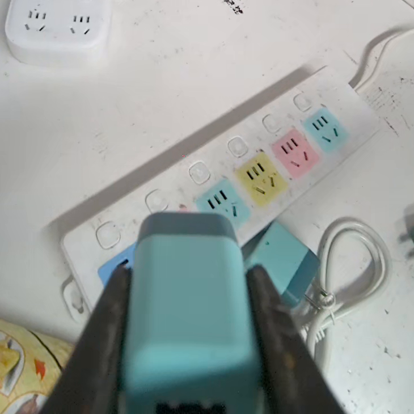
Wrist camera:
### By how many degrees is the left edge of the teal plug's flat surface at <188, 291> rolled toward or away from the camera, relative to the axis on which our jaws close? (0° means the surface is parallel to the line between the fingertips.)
toward the camera by 2°

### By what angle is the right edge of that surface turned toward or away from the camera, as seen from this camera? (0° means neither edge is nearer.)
away from the camera by 3°

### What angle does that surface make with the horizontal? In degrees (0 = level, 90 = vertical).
41°

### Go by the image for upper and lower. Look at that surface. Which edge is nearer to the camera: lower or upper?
the lower edge

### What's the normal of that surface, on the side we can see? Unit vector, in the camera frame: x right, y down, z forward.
[0.05, -0.84, -0.54]

